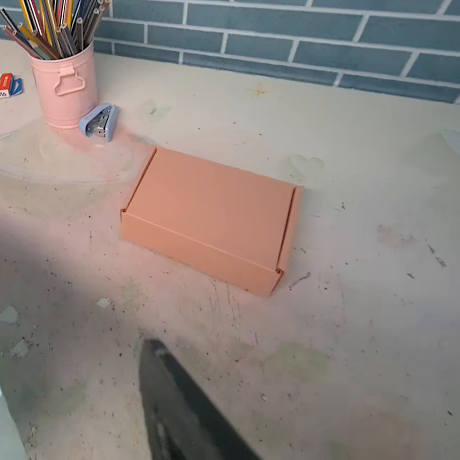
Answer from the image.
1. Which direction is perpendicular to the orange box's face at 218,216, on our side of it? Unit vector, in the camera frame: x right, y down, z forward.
[0.19, -0.56, -0.81]
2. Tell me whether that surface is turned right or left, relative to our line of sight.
Right.
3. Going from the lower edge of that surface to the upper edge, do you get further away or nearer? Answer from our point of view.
Further away.
